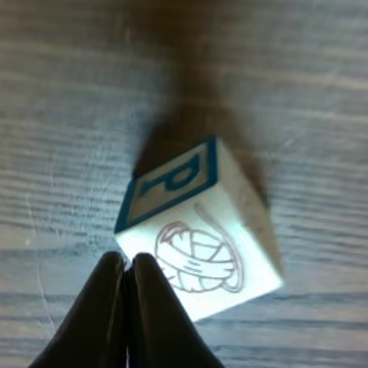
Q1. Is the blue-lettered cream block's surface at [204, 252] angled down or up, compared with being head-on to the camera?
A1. down

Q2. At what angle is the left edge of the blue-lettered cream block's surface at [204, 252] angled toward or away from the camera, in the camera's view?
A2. toward by 3°

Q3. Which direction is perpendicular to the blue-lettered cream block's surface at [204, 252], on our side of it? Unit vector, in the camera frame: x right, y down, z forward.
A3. [0.01, 0.39, -0.92]

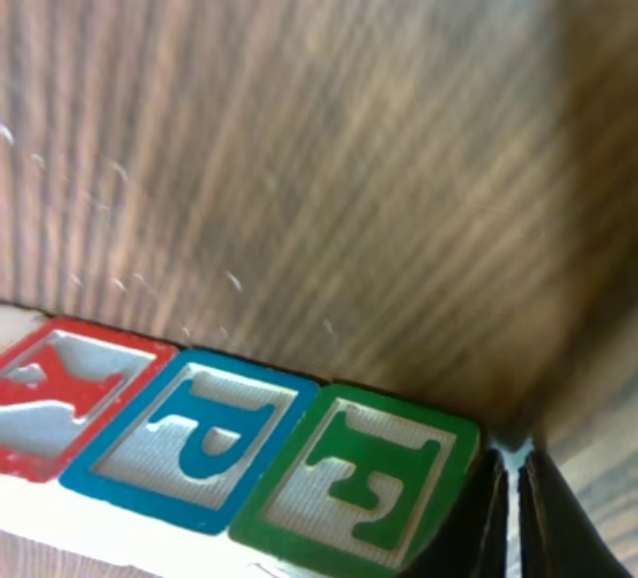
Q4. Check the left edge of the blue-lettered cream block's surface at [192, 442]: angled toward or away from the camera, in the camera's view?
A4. away

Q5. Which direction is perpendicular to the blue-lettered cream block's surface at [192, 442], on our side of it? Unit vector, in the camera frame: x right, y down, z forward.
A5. [-0.22, -0.66, -0.72]

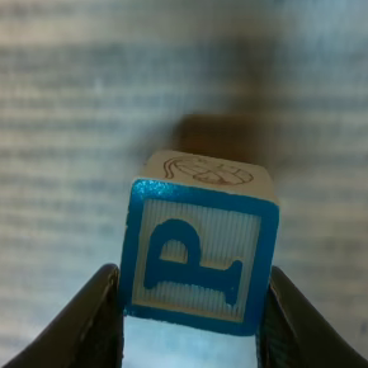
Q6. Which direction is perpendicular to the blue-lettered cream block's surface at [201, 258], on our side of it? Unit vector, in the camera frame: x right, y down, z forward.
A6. [-0.09, 0.21, -0.97]

